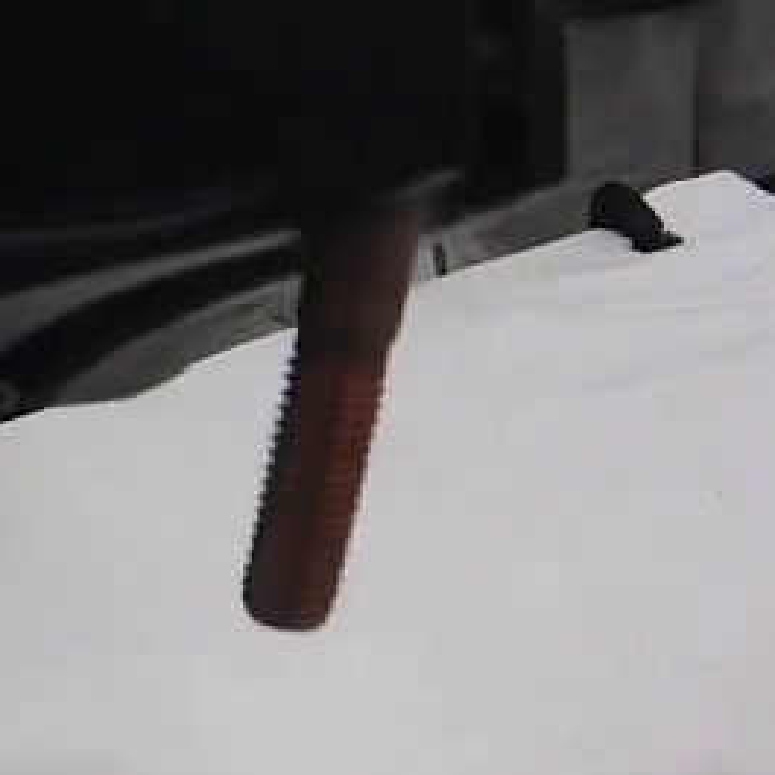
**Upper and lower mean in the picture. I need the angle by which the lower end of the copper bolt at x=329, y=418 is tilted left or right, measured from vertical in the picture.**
11 degrees left.

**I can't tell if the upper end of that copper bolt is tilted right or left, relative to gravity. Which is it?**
Right.

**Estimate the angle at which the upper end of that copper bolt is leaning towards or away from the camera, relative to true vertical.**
6 degrees away.

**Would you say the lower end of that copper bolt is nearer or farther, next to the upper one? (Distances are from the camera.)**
Farther.

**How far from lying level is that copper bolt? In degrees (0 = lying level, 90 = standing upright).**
66 degrees.

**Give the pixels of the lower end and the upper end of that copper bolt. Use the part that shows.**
x=286, y=630 and x=373, y=196

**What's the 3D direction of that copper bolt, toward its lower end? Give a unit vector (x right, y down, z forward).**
[-0.21, 0.95, 0.25]

